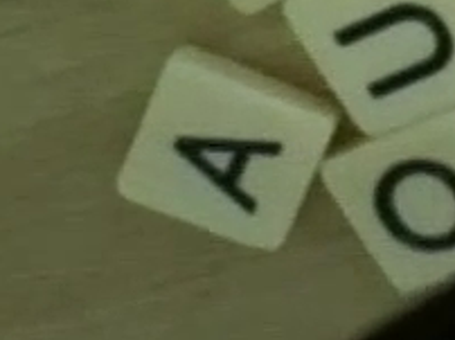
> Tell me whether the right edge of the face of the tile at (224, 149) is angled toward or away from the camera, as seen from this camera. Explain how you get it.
Normal (right, down, forward): (-0.34, 0.50, -0.80)
Result: Toward
